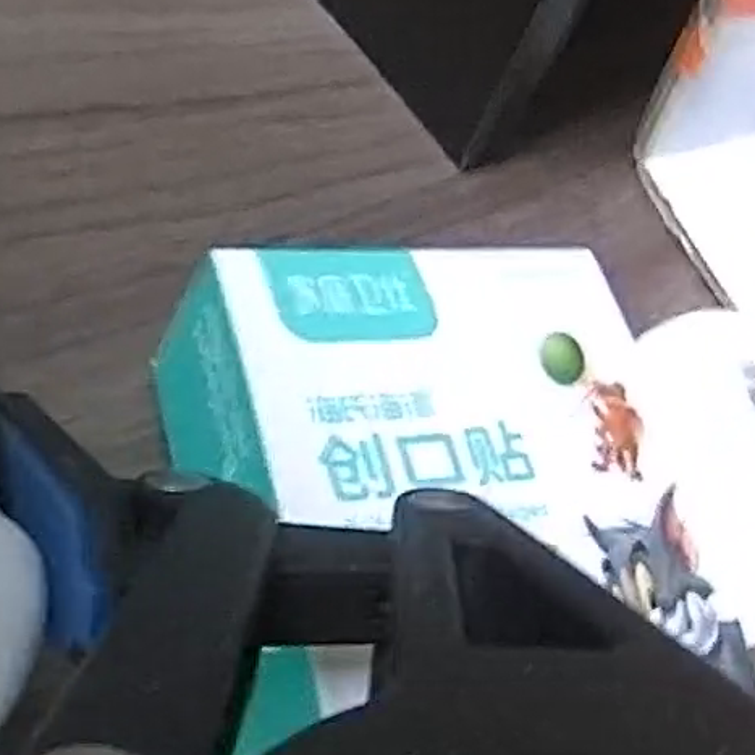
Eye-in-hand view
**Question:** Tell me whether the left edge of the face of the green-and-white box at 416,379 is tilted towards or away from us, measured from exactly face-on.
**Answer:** Towards us.

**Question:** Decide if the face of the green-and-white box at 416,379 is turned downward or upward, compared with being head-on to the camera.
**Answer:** Upward.

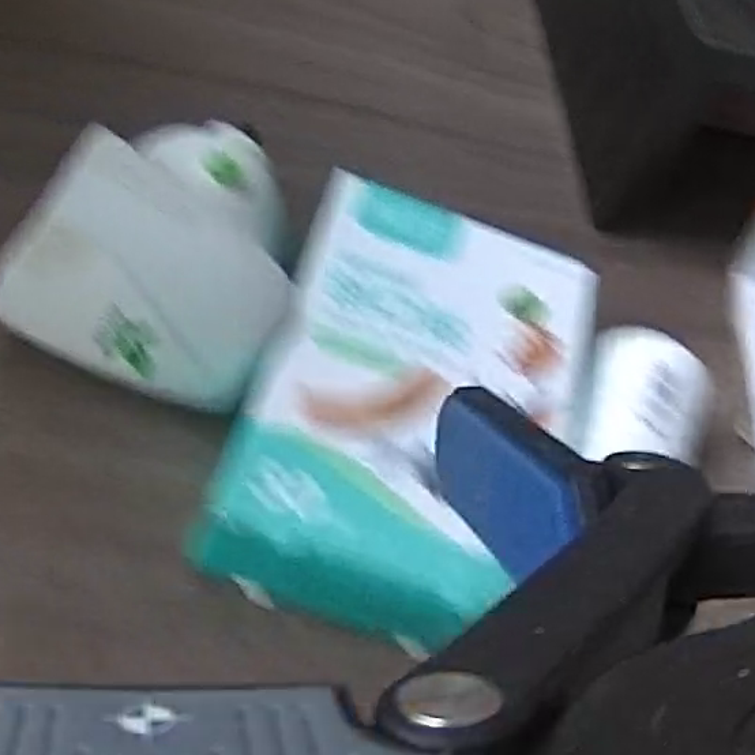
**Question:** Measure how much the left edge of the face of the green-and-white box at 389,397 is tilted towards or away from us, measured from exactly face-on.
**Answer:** Towards us by 20 degrees.

